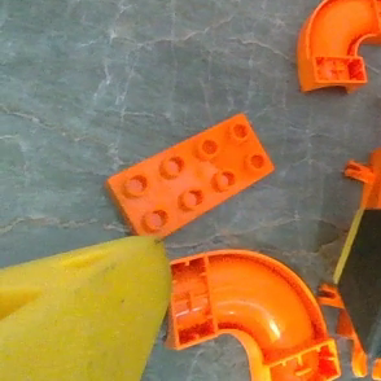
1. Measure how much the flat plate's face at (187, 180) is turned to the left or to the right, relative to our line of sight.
15° to the right
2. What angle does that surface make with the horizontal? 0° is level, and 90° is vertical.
3°
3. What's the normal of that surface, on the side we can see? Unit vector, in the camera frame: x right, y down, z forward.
[0.27, -0.11, -0.96]
